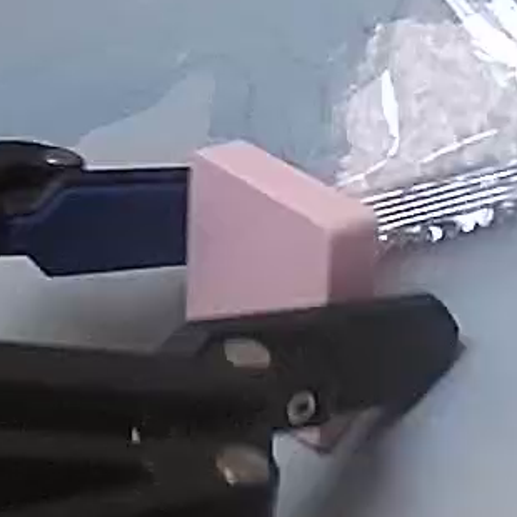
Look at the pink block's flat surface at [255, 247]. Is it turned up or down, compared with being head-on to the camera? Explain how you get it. Normal (right, down, forward): x=-0.77, y=0.11, z=-0.63
Result: Down
